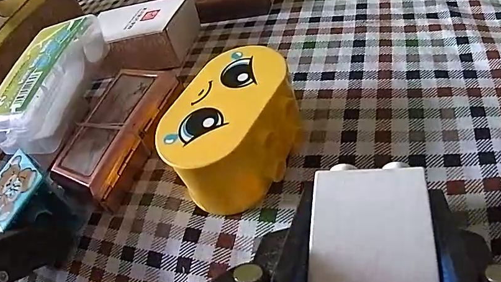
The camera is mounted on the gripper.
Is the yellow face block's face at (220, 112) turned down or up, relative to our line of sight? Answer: Up
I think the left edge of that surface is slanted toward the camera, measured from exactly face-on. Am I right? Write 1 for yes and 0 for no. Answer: 0
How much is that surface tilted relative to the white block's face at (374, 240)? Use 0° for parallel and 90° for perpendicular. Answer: 1°
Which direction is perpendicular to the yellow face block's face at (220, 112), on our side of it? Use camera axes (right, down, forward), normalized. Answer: (-0.29, -0.62, -0.73)
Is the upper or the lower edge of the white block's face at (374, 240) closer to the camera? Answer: Lower
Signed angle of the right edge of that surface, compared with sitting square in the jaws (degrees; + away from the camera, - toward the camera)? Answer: -4
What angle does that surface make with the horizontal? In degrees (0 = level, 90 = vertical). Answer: 1°
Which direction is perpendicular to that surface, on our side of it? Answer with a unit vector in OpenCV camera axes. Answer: (-0.29, -0.63, -0.72)
